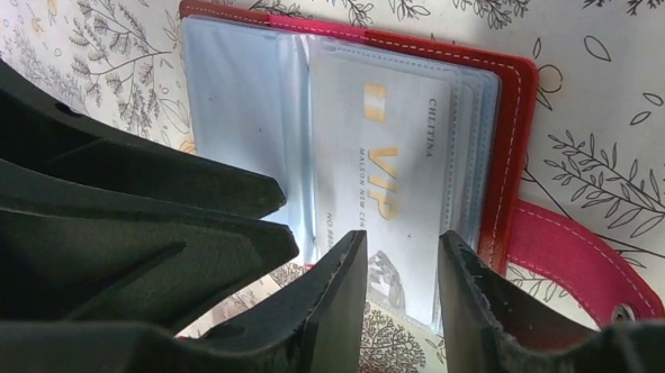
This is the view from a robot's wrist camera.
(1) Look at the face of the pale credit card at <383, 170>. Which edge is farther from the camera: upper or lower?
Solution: Lower
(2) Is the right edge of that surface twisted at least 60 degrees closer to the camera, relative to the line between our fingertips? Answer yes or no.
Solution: No
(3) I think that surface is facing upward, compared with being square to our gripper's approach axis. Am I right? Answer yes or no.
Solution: Yes
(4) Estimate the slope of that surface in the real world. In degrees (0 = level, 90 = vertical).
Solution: 0 degrees
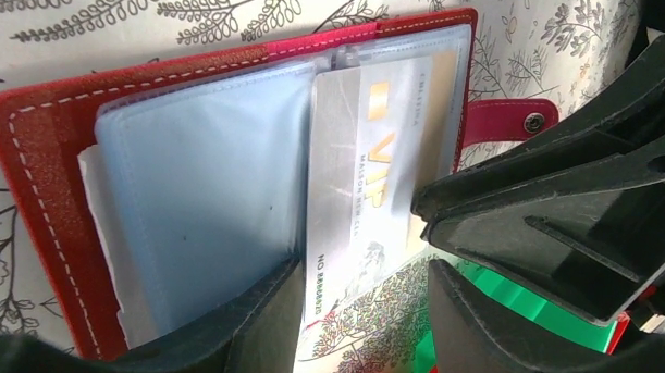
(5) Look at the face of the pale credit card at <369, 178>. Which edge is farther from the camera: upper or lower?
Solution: Lower
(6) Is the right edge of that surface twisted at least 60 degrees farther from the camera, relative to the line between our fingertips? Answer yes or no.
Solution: No
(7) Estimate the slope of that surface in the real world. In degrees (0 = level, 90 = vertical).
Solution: 2 degrees
